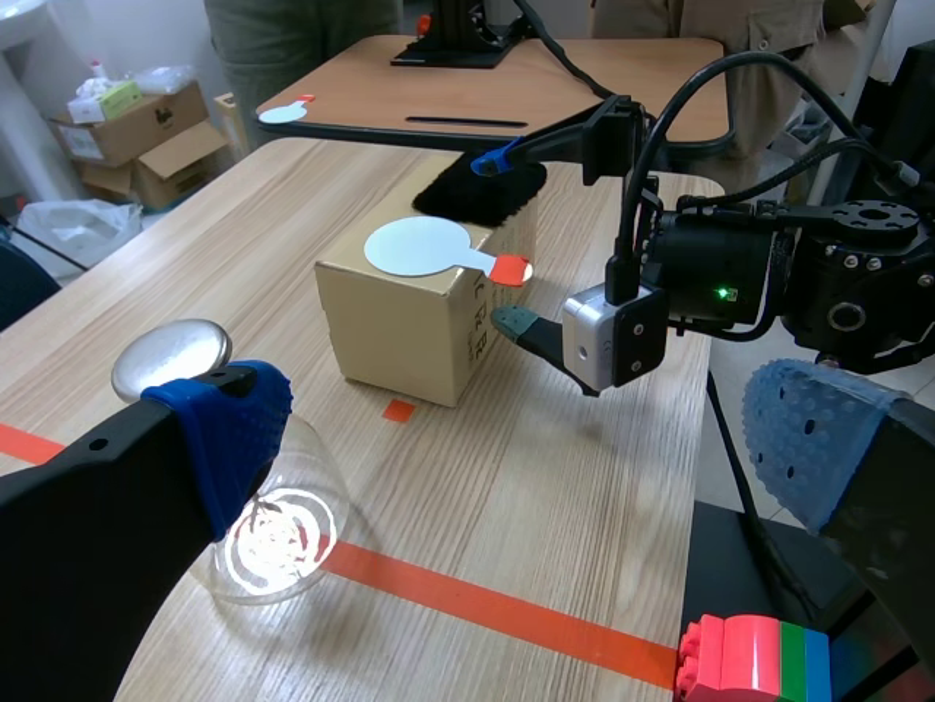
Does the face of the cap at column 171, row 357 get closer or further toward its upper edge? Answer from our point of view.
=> Further.
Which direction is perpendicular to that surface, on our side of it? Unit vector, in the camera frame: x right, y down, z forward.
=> [-0.07, -0.71, -0.70]
